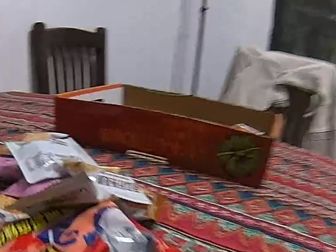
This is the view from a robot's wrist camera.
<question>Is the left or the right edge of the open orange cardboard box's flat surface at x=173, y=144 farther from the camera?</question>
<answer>the left edge</answer>
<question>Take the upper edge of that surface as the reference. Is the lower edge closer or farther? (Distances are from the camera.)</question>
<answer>farther</answer>
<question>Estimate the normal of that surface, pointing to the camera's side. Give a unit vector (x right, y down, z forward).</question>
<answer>x=-0.35, y=0.22, z=-0.91</answer>
